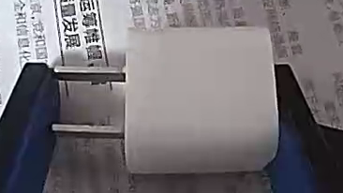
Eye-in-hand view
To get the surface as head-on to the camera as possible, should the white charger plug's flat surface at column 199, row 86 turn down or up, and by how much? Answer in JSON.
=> {"turn": "down", "degrees": 12}
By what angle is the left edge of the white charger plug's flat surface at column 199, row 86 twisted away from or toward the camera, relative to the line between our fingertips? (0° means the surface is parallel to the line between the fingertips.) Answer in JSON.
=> {"direction": "none", "degrees": 0}
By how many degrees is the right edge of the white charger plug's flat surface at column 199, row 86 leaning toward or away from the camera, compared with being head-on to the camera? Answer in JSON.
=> {"direction": "away", "degrees": 5}
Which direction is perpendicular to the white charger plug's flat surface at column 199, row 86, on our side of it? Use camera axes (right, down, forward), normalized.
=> [0.03, -0.19, -0.98]
